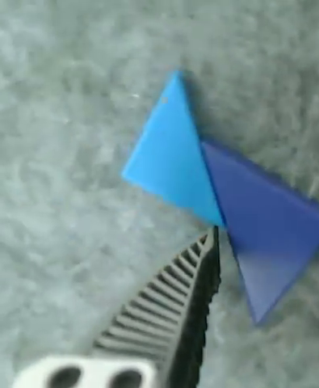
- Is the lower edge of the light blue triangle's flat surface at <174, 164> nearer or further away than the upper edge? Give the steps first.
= Normal (right, down, forward): x=-0.19, y=0.32, z=-0.93
Result: further away
